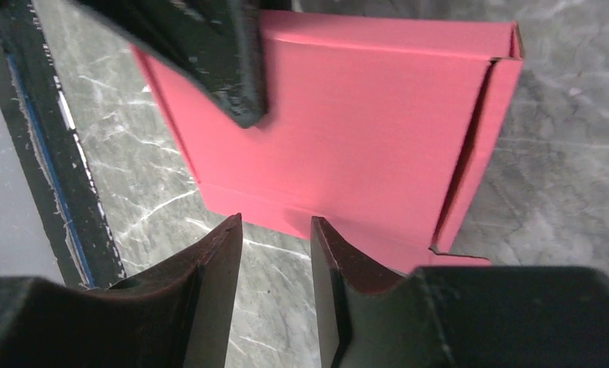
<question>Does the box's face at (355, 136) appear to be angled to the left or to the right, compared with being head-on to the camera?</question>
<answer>to the left</answer>
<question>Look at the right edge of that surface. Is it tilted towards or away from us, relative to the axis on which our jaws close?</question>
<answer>towards us</answer>
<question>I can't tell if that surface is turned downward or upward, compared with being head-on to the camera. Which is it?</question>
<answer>downward</answer>
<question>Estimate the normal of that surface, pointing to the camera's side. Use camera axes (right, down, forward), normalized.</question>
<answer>x=-0.39, y=0.66, z=-0.64</answer>
